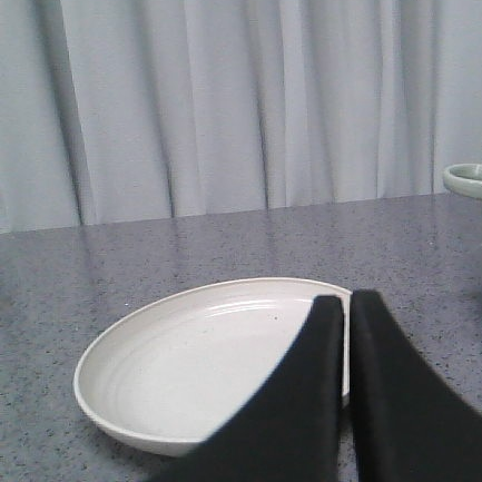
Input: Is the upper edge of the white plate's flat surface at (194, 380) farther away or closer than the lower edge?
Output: farther away
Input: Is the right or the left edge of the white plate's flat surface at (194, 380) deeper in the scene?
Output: left
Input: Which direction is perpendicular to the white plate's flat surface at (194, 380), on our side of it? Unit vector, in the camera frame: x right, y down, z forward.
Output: x=-0.09, y=-0.93, z=-0.34
